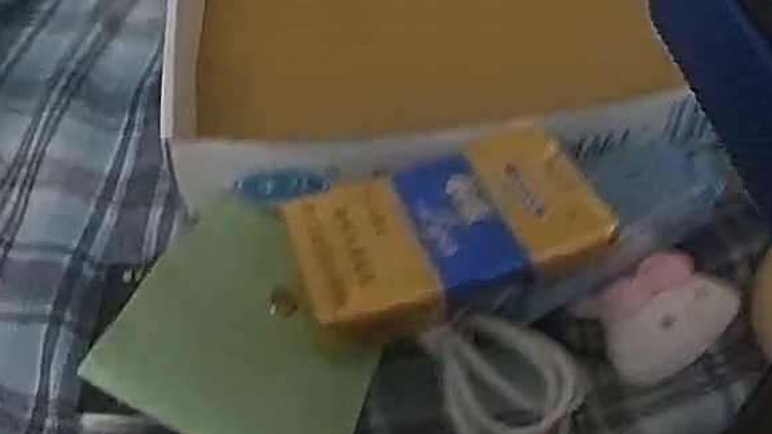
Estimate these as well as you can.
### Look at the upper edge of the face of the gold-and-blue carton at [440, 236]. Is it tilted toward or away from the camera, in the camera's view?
away

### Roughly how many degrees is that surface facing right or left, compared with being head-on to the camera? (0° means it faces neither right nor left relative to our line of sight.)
3° left

